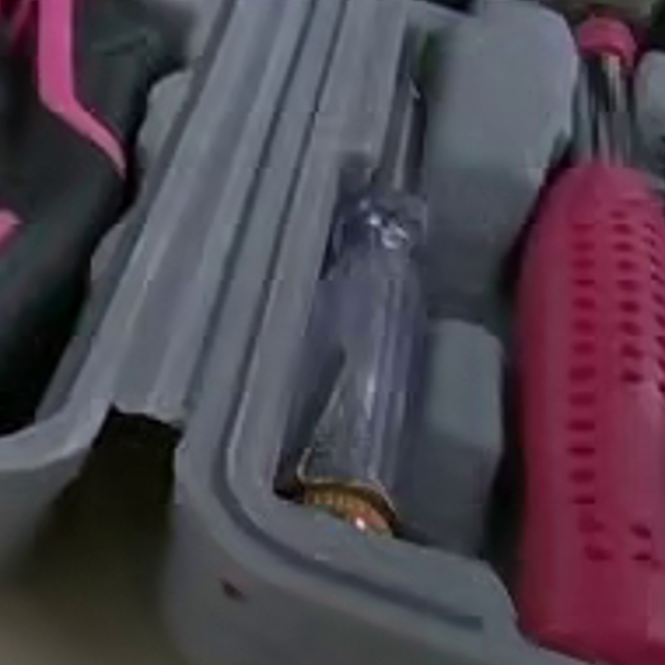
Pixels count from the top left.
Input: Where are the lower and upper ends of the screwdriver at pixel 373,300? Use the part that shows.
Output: 337,529 and 413,47
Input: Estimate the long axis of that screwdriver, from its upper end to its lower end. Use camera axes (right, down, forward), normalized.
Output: (-0.08, 0.49, -0.87)
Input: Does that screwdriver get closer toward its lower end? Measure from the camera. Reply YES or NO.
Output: YES
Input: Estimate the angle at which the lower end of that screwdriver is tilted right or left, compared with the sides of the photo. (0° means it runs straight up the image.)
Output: left by 9 deg
